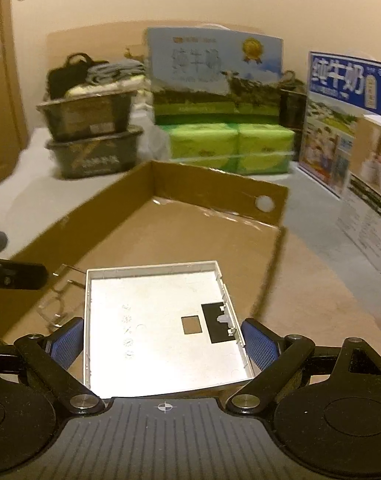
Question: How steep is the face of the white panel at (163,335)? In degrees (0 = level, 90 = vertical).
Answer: 9 degrees

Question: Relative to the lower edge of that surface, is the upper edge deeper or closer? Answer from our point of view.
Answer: deeper

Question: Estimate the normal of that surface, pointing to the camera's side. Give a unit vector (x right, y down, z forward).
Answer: (0.11, -0.72, -0.69)

